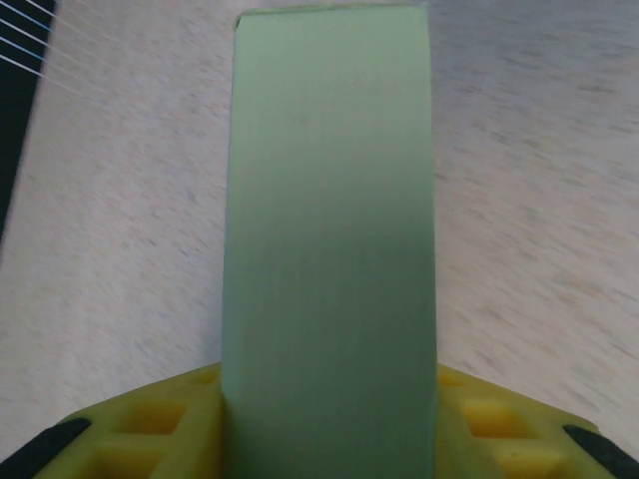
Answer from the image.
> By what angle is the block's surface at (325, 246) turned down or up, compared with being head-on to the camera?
up by 6 deg
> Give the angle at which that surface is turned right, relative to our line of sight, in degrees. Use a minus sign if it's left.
-7
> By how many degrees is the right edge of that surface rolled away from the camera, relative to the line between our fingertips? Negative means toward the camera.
-7
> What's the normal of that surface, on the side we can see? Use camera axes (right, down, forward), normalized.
x=-0.14, y=-0.12, z=-0.98
